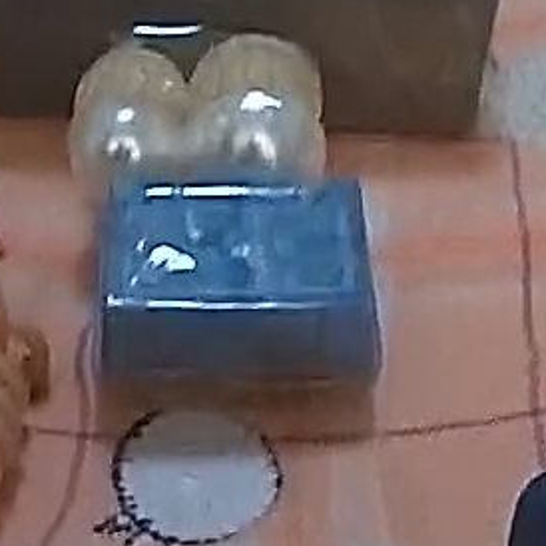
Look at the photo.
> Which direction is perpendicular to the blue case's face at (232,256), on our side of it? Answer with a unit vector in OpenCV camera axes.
(0.04, -0.63, -0.78)
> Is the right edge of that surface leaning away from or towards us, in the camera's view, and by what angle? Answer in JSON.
{"direction": "away", "degrees": 1}
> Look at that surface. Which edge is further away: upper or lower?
Upper.
